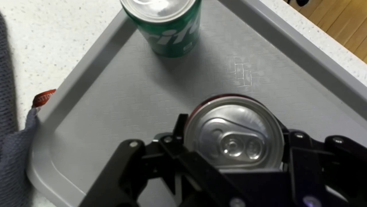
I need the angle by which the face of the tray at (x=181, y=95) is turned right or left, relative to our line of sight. Left by 1 deg
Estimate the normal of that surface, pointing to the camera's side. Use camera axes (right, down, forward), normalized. x=-0.01, y=0.02, z=-1.00
